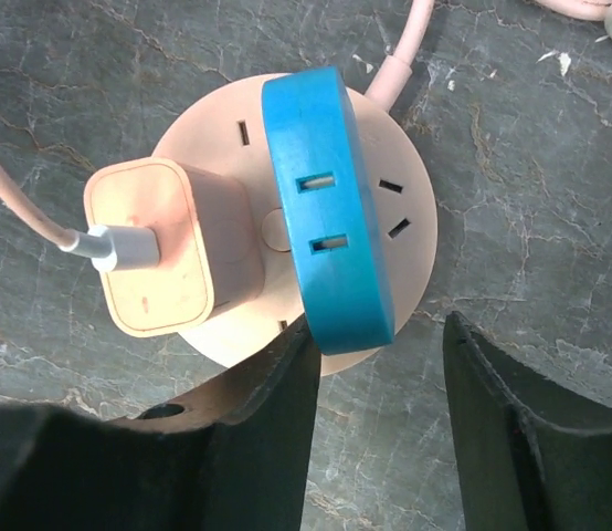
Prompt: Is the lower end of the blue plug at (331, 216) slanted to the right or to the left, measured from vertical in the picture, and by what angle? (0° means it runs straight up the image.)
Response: to the right by 13°

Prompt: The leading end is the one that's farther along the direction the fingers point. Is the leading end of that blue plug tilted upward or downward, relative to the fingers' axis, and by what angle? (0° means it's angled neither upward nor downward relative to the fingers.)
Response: upward by 43°

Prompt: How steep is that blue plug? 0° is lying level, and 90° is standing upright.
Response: 0°

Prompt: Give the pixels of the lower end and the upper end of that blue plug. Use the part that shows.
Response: (361, 350) and (298, 72)

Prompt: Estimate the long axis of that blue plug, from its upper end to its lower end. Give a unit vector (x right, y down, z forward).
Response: (0.22, 0.97, 0.03)

